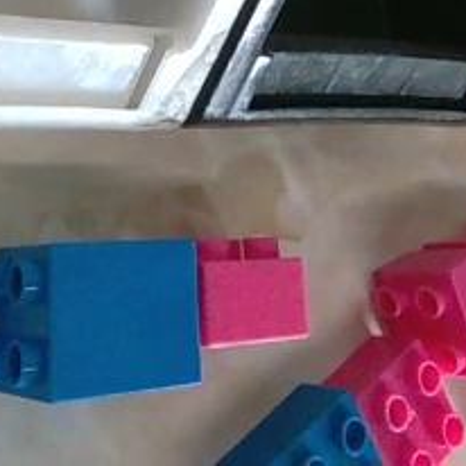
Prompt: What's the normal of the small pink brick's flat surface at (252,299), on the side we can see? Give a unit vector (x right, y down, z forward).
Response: (0.58, -0.06, -0.81)

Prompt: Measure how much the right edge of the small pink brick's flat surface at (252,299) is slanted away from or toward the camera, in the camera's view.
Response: 37° away

